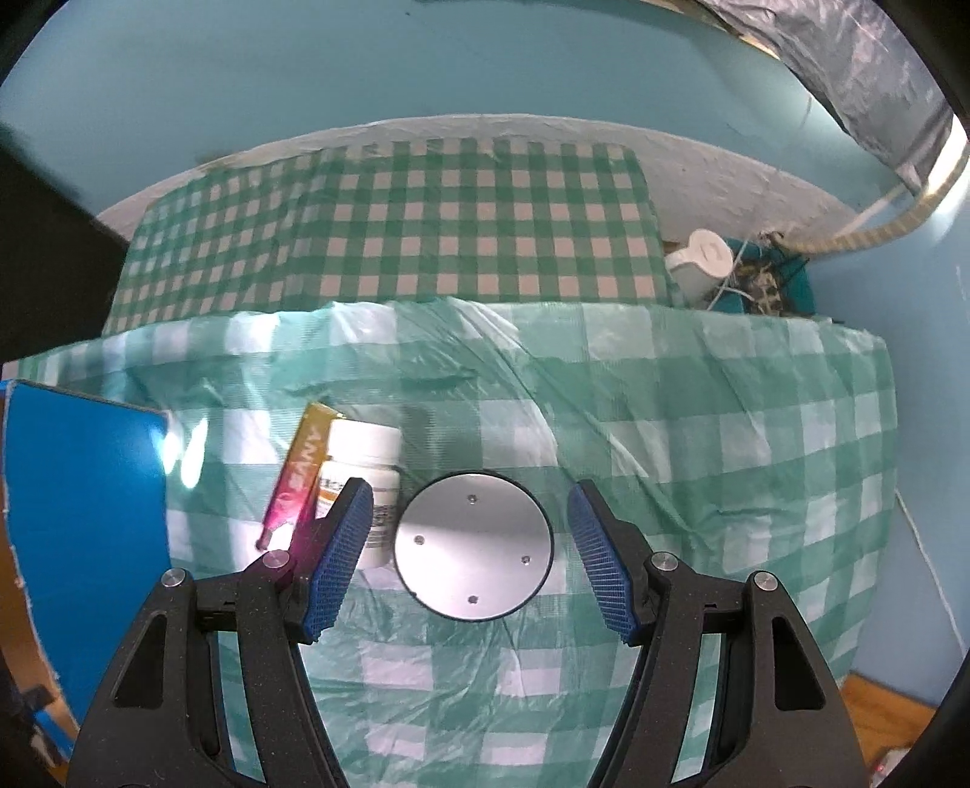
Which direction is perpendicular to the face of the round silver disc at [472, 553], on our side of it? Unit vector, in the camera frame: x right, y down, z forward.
(0.02, -0.16, -0.99)
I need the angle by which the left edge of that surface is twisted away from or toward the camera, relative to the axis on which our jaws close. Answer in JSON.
{"direction": "away", "degrees": 2}
